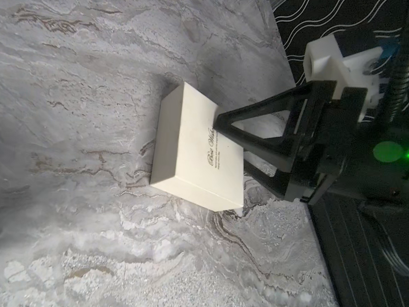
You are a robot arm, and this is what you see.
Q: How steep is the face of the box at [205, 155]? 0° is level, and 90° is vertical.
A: 1 deg.
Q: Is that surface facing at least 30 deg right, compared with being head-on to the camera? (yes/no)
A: Yes.
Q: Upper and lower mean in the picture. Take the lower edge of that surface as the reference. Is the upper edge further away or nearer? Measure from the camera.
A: Further away.
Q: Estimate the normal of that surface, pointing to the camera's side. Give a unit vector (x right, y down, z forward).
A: [0.74, -0.32, -0.59]
